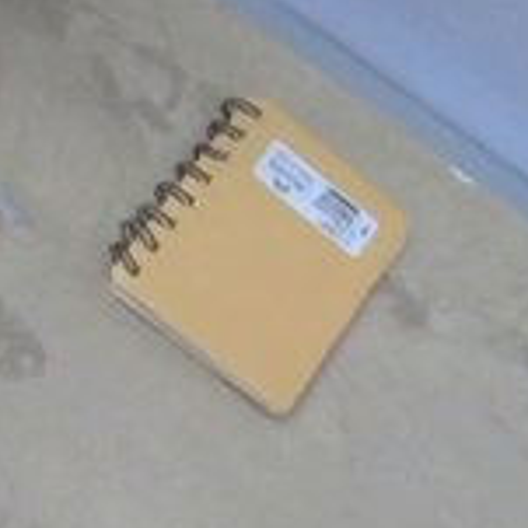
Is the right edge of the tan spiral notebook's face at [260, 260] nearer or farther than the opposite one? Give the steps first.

Normal (right, down, forward): (0.47, -0.42, -0.77)
Result: Farther.

